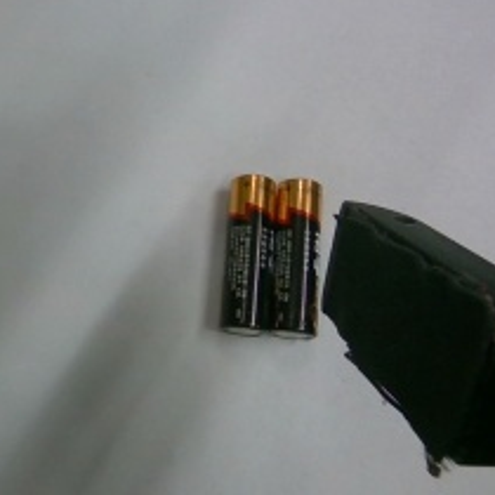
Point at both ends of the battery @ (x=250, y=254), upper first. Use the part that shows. (x=252, y=175) and (x=248, y=335)
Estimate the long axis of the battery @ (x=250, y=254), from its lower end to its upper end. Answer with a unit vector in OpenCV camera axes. x=0.03, y=-0.98, z=0.20
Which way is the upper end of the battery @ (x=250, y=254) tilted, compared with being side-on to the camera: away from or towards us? away
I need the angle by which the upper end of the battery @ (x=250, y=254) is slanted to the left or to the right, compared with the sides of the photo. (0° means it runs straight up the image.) 2° right
